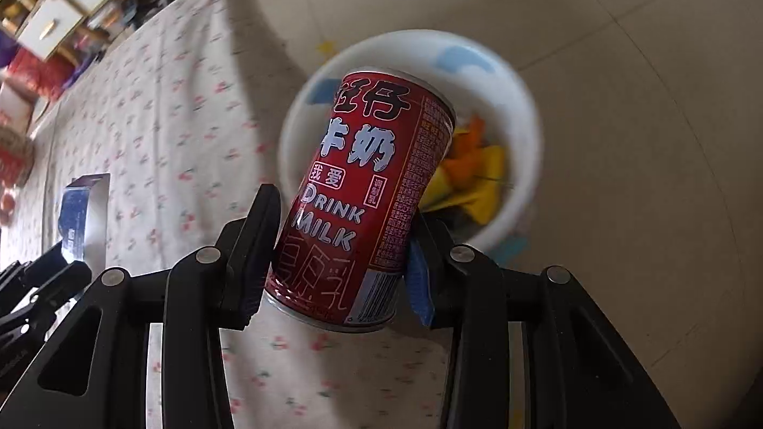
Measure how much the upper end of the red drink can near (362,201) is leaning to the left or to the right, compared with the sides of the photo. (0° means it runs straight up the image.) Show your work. Ends: upper (403,74); lower (316,325)
Result: To the right by 19°.
